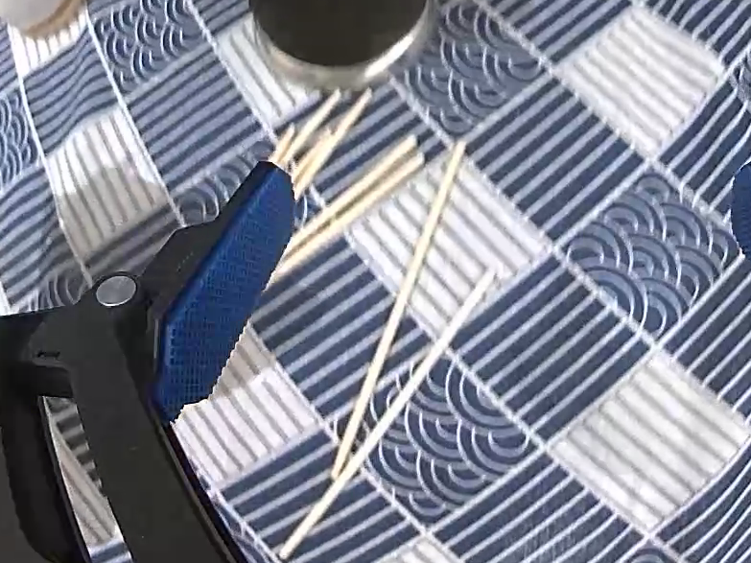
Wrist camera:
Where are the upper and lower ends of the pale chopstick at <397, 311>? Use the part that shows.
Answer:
<463, 141> and <333, 477>
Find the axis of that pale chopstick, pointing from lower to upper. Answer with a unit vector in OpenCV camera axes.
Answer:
x=0.37, y=-0.92, z=0.08
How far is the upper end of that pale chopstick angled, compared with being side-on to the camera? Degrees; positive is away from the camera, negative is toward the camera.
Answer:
3
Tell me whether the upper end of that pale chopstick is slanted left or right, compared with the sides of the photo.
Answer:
Right
